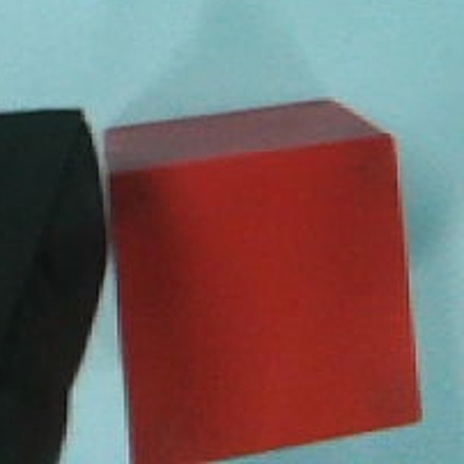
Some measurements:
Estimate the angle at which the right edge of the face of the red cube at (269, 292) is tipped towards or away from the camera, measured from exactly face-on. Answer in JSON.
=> {"direction": "away", "degrees": 11}
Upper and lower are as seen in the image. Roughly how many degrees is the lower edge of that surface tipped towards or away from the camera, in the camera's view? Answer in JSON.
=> {"direction": "away", "degrees": 15}
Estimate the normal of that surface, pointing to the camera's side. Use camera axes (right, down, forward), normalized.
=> (0.15, 0.22, -0.96)
